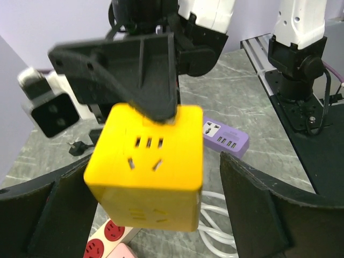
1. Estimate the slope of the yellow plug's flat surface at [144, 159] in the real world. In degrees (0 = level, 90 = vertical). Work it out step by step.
Normal (right, down, forward): [-0.06, -0.63, -0.77]
Up: [-0.27, -0.64, -0.72]
Result: 12 degrees
